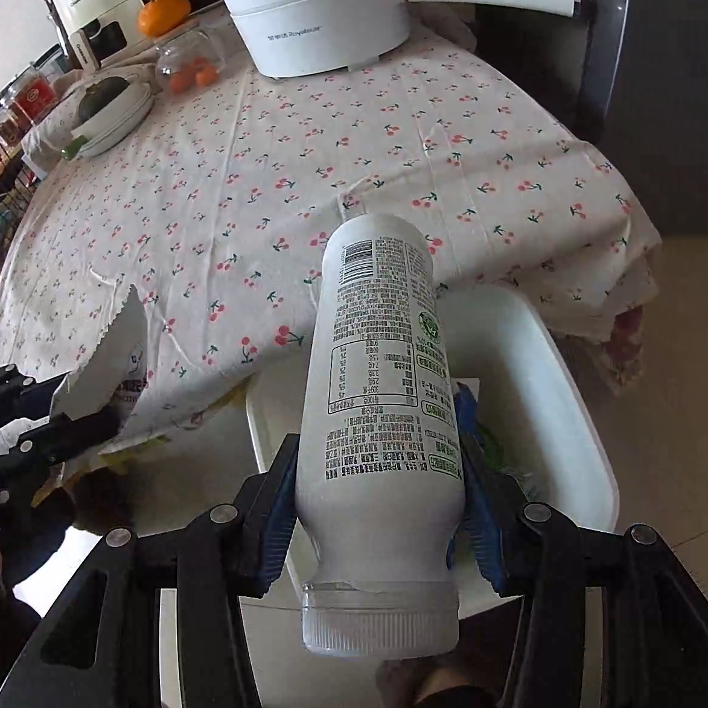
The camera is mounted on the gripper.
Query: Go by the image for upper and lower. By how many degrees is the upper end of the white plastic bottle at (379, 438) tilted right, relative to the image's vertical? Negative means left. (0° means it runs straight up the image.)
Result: -1
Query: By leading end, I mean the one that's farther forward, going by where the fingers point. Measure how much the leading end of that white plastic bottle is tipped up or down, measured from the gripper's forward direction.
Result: Up by 37°
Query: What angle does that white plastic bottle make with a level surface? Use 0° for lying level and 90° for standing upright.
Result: 15°
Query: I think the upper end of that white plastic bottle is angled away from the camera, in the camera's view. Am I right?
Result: Yes
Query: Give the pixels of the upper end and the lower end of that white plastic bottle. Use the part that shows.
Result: (377, 214) and (383, 658)
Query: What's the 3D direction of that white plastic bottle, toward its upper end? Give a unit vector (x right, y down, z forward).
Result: [0.03, -0.80, 0.61]
